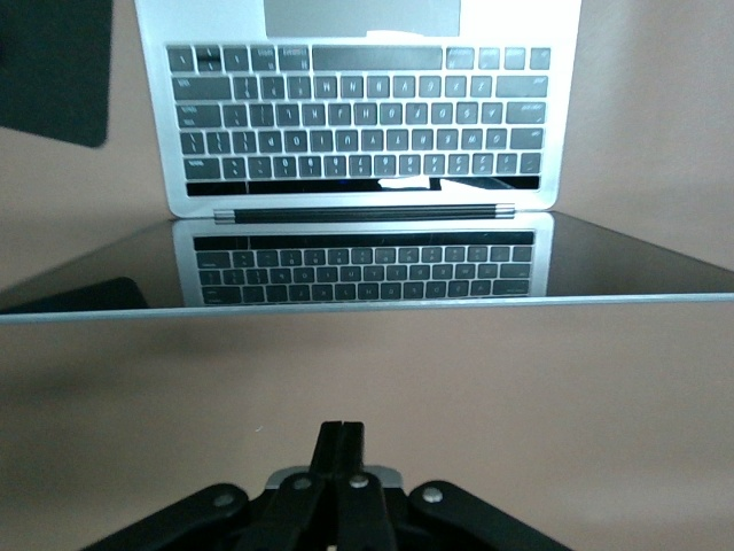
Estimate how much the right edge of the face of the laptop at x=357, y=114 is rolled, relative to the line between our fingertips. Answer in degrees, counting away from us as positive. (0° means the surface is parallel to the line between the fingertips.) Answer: 4
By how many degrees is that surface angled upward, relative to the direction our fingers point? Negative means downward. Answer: -14
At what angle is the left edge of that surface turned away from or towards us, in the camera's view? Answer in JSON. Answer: {"direction": "towards", "degrees": 2}
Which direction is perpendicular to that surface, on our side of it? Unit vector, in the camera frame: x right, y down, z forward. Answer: x=0.06, y=0.31, z=-0.95
